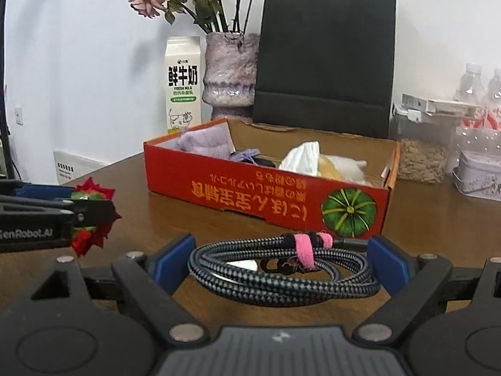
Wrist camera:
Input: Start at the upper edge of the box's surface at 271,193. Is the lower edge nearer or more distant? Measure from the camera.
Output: more distant
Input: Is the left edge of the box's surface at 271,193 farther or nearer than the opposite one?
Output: farther
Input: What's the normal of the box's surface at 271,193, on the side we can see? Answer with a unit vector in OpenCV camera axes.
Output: [-0.46, 0.38, -0.80]
